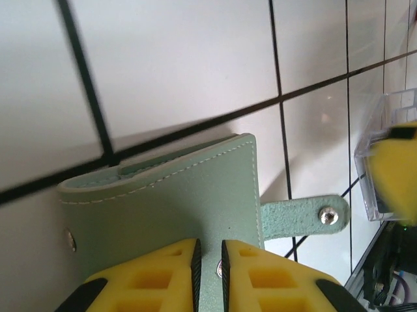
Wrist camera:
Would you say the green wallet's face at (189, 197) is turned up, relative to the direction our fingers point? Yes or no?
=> yes
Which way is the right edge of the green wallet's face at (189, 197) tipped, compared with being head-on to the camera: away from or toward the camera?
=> away
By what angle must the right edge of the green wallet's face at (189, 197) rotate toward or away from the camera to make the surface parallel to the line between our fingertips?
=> turn it toward the camera by 40°
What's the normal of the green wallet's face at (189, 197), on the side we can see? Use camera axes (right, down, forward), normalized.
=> x=0.64, y=0.07, z=-0.77
